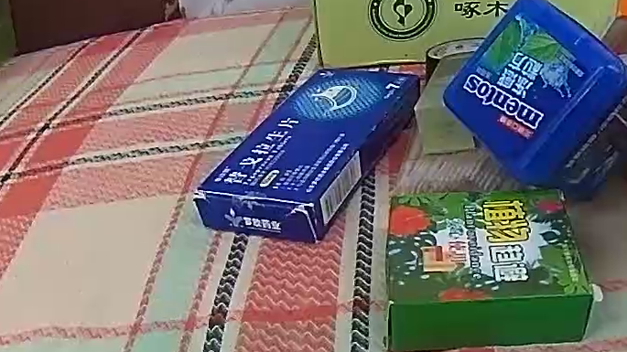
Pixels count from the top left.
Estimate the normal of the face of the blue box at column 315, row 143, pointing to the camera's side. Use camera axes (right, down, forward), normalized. x=-0.17, y=-0.83, z=-0.53
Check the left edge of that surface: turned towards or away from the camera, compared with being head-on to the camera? Away
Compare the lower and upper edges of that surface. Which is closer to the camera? Lower
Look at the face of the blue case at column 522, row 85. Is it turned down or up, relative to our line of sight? Up
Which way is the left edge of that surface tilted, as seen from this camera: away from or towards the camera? Away
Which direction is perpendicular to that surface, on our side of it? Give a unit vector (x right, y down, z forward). x=-0.74, y=-0.14, z=-0.66
